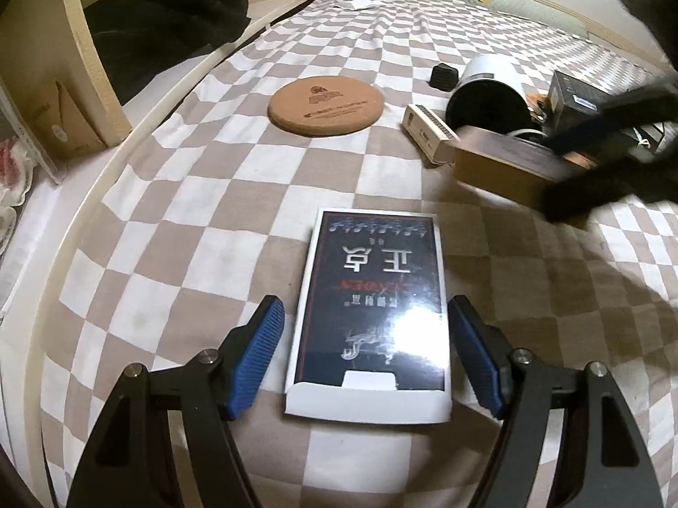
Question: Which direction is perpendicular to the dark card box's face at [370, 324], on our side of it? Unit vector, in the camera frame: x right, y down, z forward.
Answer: [-0.09, -0.56, -0.82]

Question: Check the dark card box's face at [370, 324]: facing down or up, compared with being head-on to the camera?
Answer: up

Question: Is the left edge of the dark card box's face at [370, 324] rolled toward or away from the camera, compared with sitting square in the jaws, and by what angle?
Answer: away by 2°

